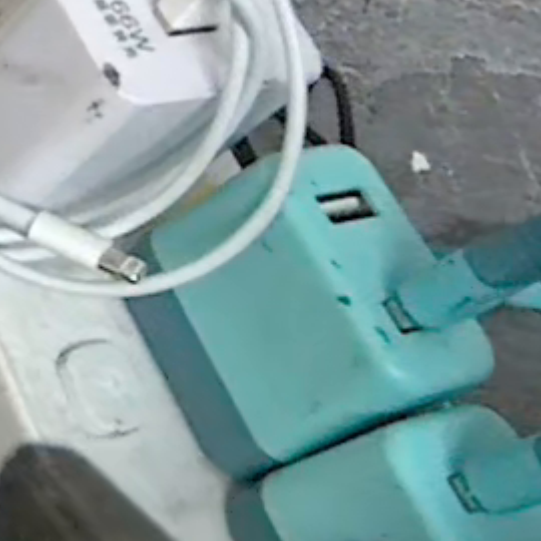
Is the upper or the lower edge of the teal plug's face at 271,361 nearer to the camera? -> upper
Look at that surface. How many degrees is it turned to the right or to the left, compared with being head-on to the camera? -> left by 40°
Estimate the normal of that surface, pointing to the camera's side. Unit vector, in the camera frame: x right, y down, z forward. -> [-0.62, 0.21, -0.76]
